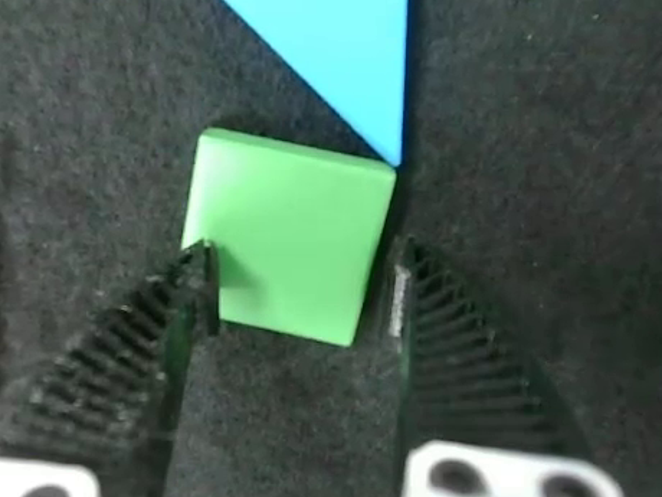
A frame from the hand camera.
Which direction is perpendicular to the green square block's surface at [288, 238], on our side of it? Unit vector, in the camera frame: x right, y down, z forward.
[0.09, 0.34, -0.94]

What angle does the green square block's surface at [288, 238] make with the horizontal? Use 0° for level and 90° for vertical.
1 degree.

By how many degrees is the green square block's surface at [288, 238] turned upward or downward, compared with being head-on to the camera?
Downward by 19 degrees.

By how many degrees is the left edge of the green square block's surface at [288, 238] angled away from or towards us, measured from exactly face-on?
Towards us by 1 degree.

